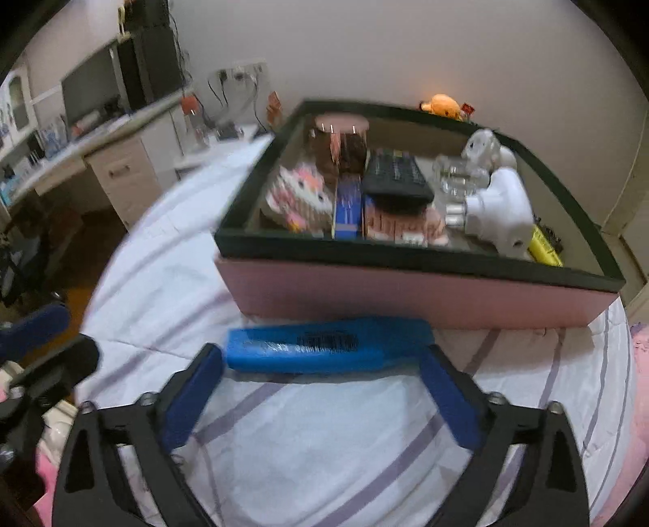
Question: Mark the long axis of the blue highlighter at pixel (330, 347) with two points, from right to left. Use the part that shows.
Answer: (433, 336) and (225, 350)

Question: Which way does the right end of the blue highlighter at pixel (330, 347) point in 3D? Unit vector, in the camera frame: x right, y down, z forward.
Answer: (1.00, -0.05, 0.05)

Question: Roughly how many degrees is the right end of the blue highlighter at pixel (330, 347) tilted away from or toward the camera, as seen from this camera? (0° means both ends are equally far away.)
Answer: 4 degrees away from the camera.

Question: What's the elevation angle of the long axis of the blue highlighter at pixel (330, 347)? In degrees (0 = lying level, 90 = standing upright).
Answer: 1 degree.

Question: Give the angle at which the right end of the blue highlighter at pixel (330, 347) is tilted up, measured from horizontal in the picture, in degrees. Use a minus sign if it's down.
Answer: 4

